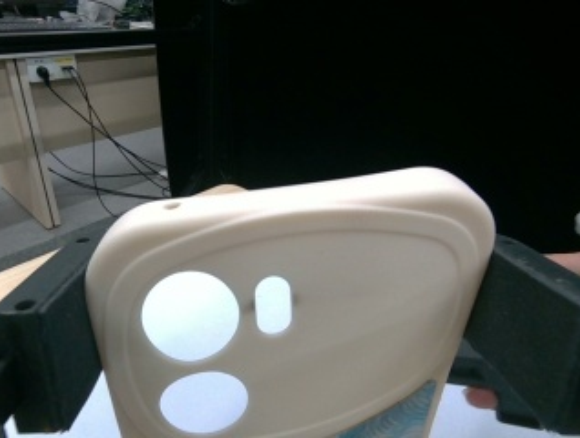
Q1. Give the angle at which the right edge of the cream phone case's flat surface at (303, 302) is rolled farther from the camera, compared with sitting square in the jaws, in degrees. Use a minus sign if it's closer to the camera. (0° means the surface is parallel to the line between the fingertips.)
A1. 7

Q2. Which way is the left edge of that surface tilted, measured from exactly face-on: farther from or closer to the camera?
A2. closer

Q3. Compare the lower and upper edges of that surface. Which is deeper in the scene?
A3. lower

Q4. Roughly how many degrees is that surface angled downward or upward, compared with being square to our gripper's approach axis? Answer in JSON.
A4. {"direction": "down", "degrees": 4}

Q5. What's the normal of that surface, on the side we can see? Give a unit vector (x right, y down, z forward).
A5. x=0.21, y=0.37, z=-0.91

